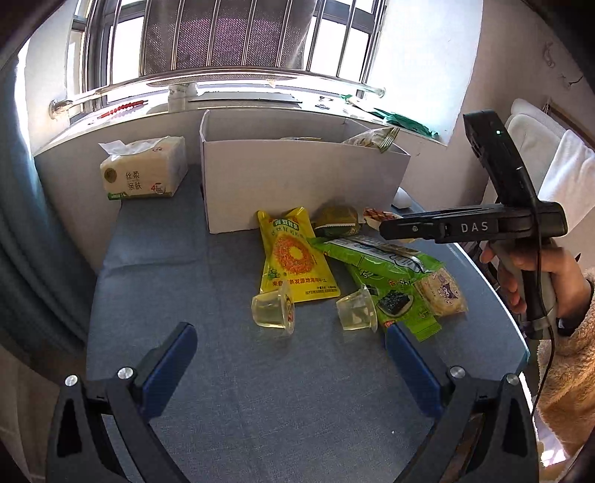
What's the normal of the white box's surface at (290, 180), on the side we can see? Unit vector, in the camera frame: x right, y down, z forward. x=0.34, y=0.67, z=-0.66
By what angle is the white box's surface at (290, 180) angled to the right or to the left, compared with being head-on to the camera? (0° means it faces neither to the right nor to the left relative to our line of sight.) right by 21 deg
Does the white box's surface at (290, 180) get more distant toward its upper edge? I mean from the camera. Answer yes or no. no
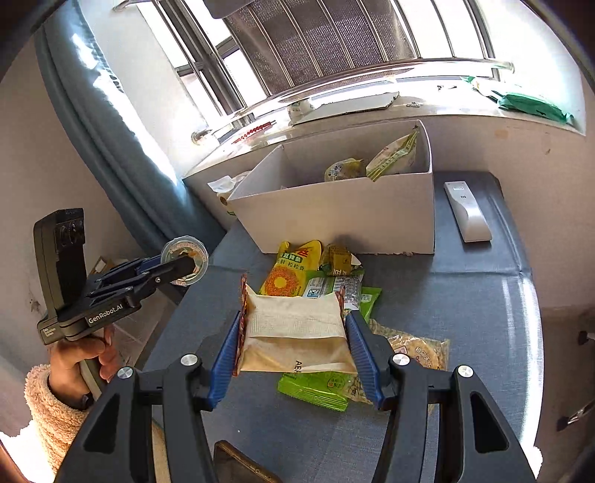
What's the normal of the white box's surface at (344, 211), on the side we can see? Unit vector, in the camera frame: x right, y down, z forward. x=-0.35, y=0.71, z=-0.61
